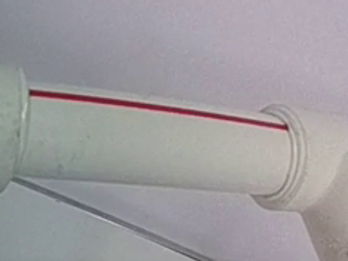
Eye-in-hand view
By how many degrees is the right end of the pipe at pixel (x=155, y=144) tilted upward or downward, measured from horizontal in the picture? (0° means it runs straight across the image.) down by 7°
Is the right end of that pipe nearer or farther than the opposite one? farther
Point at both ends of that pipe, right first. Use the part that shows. (x=290, y=164) and (x=20, y=129)
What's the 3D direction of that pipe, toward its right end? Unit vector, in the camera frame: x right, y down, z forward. x=0.83, y=0.11, z=0.55
